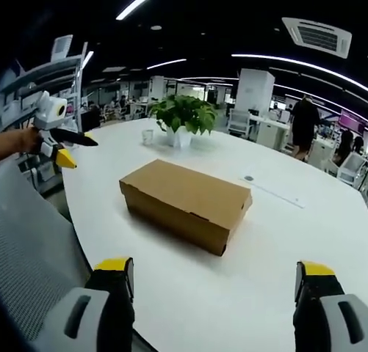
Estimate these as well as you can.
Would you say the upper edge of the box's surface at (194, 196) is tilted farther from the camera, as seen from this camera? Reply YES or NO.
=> YES
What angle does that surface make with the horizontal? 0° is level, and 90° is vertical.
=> 0 degrees
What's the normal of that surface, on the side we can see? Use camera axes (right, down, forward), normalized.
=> [0.02, -0.87, -0.49]
